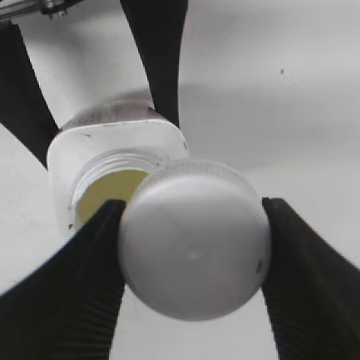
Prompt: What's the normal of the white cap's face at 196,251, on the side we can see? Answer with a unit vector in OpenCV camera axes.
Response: [-0.01, 0.27, -0.96]

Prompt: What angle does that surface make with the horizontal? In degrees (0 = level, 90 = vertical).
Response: 9 degrees

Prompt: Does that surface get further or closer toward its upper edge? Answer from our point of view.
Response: closer

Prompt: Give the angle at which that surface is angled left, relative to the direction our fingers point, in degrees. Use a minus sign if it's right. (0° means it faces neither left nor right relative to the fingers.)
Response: 0

